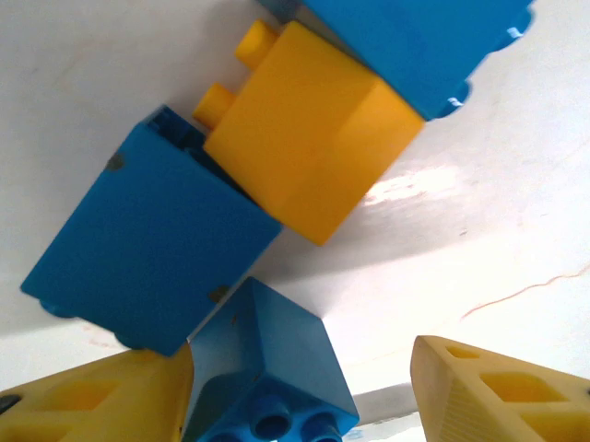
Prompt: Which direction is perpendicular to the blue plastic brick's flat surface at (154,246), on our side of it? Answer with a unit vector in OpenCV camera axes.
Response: (0.18, 0.38, -0.91)

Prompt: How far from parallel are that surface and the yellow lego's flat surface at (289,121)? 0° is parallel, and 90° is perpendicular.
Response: 35 degrees

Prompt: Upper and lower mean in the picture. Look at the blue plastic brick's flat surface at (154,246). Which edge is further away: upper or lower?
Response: the lower edge

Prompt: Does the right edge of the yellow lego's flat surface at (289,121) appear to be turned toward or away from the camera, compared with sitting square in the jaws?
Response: toward the camera

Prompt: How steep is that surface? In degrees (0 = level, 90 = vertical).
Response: 37 degrees

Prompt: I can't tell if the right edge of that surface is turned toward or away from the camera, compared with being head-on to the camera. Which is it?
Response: toward the camera

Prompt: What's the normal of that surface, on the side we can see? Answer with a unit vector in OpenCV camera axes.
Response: (-0.30, 0.03, -0.95)

